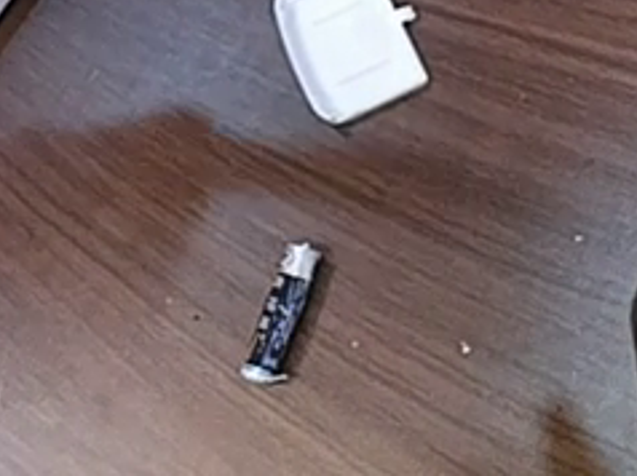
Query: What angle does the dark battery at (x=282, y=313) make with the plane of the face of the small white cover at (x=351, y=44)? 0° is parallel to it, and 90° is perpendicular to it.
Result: 1°
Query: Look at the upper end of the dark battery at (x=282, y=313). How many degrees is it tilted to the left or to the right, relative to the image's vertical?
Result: right by 19°
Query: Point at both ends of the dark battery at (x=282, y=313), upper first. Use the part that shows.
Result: (x=306, y=244) and (x=257, y=383)
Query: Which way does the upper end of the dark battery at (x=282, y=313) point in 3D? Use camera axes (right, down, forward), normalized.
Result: x=0.30, y=-0.94, z=0.13
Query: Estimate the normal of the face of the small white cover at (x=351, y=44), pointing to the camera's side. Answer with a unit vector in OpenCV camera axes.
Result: x=-0.24, y=-0.23, z=-0.94
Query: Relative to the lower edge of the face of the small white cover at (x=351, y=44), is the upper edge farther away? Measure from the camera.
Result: yes
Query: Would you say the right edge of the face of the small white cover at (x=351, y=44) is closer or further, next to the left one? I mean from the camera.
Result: closer
